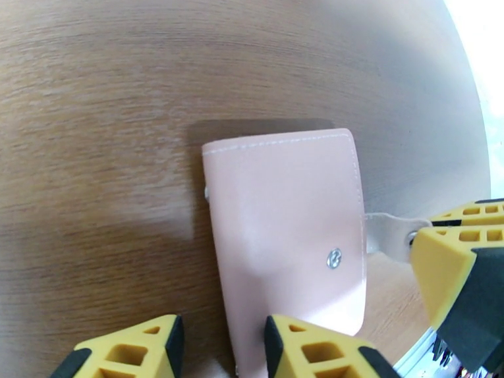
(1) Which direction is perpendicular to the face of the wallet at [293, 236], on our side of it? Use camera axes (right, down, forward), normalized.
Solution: x=0.44, y=-0.01, z=-0.90
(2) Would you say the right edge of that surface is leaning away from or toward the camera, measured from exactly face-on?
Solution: Away
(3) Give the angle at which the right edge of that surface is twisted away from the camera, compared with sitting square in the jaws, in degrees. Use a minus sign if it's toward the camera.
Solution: 21
